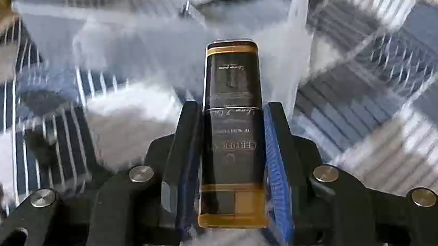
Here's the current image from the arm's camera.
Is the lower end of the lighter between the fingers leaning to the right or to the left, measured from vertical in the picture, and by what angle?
1 degree right
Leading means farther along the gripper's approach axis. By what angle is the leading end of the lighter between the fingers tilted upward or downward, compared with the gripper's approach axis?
35 degrees up
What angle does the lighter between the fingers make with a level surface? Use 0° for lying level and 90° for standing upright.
12 degrees
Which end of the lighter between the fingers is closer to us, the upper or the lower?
Lower
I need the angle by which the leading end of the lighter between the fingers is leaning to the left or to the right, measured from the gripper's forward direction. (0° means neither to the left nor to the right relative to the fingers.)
1 degree left
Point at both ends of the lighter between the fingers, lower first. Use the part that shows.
235,229 and 231,40
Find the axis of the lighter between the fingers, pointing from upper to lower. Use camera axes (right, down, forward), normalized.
[0.00, 0.91, -0.41]
